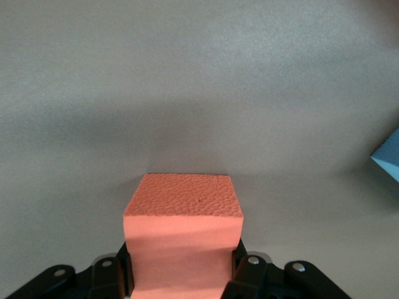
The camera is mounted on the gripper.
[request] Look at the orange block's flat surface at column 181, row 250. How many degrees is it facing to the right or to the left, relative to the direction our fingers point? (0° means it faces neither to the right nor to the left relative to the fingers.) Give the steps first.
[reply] Normal (right, down, forward): x=0.05, y=0.29, z=-0.96
Fingers: x=0.00, y=-0.11, z=0.99
Result: 3° right
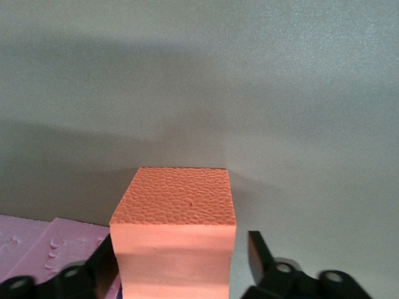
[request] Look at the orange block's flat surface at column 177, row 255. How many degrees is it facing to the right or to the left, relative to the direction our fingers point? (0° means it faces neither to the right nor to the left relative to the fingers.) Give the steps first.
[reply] Normal (right, down, forward): x=0.01, y=0.40, z=-0.92
Fingers: x=0.00, y=-0.11, z=0.99
Result: 0°
